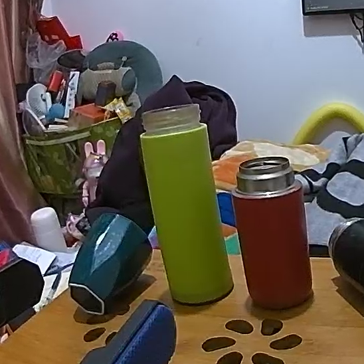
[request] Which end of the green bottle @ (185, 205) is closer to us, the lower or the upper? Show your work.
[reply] Ends: upper (169, 107); lower (207, 302)
Axis, lower to upper (right, down, forward): (-0.18, -0.96, -0.22)
Result: upper
